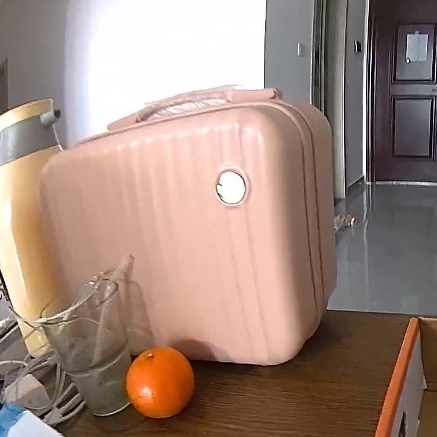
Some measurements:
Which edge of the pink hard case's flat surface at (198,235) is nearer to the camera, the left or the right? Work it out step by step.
Normal (right, down, forward): x=-0.46, y=0.30, z=-0.84
Result: right
